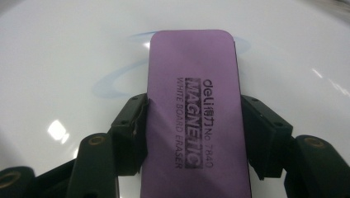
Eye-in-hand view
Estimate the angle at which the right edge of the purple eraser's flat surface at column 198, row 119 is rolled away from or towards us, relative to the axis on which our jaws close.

3 degrees towards us

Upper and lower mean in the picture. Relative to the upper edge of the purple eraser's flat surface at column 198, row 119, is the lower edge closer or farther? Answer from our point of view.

closer

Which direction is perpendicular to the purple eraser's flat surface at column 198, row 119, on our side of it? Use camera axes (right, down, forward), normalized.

(-0.05, -0.29, -0.96)

